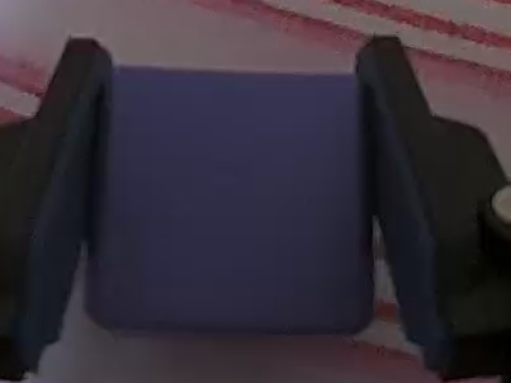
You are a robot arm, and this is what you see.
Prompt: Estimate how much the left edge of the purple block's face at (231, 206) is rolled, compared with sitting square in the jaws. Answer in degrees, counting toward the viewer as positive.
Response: -2

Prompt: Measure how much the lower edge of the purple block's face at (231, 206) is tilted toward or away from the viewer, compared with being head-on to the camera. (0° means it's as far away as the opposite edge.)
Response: Toward by 10 degrees

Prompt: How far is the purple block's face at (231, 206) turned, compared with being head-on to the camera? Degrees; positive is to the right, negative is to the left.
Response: -1

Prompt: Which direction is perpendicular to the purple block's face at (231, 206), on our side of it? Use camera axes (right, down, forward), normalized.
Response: (0.00, -0.19, -0.98)

